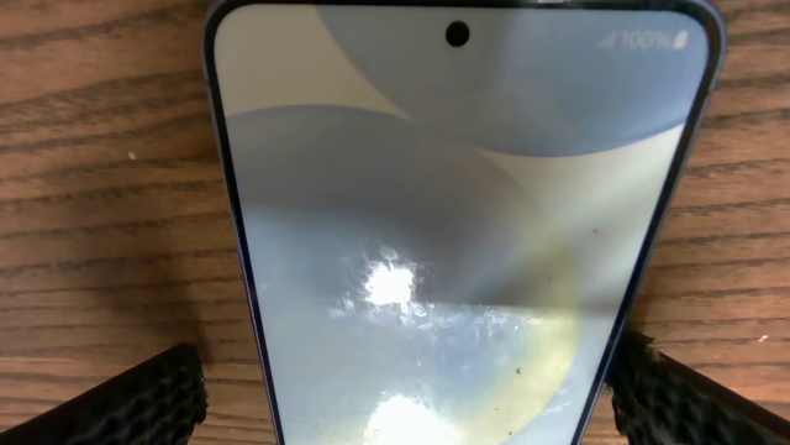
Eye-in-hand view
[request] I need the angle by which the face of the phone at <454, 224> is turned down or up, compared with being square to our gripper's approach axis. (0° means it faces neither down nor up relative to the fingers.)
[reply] down by 2 degrees
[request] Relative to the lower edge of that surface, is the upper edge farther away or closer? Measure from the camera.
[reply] closer
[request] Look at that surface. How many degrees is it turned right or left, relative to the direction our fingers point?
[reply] left by 3 degrees
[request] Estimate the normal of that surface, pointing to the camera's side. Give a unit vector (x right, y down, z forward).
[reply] x=-0.06, y=0.47, z=-0.88
